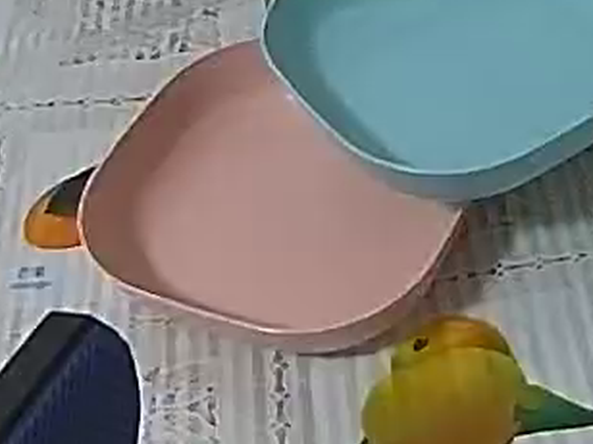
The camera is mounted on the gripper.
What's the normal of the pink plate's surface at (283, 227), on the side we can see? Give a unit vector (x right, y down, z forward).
(-0.29, -0.58, -0.76)

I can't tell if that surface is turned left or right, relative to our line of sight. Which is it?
left

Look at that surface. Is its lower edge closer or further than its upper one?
closer

